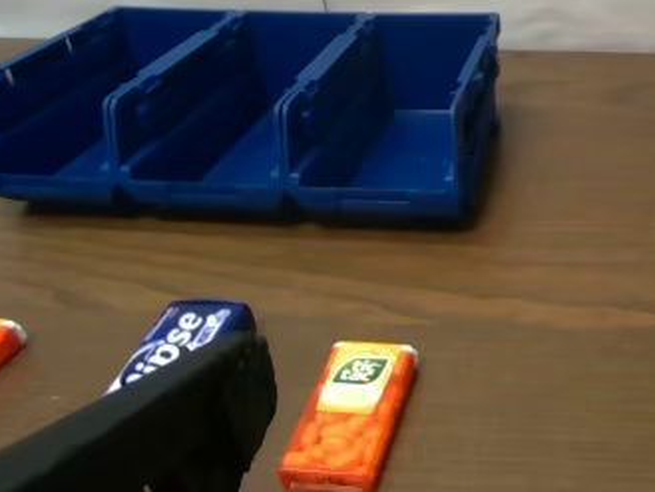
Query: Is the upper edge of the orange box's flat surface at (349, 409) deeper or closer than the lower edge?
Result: Deeper
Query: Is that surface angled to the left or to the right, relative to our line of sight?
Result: Left
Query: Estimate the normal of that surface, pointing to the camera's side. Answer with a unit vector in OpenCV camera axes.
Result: (-0.23, -0.77, -0.59)
